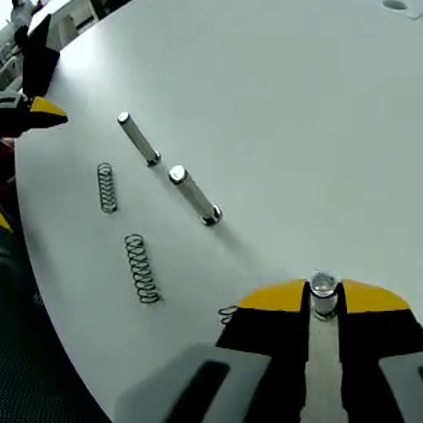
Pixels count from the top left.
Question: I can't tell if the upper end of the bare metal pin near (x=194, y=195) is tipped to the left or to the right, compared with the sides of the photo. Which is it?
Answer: Left.

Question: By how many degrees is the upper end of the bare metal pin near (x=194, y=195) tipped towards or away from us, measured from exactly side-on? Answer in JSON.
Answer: {"direction": "towards", "degrees": 53}

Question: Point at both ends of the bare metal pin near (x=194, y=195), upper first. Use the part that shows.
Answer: (x=172, y=167) and (x=217, y=223)

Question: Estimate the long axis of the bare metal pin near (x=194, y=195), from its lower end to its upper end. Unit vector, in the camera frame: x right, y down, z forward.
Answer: x=-0.35, y=-0.43, z=-0.83

